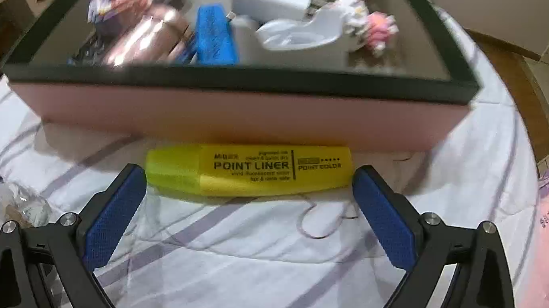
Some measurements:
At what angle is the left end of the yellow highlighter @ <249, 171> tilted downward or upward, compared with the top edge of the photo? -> Downward by 1 degree.
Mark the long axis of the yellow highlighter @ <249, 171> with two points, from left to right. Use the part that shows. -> <145, 169> and <353, 164>
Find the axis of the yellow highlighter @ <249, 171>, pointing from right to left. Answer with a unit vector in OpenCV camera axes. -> [-0.99, 0.04, -0.09]
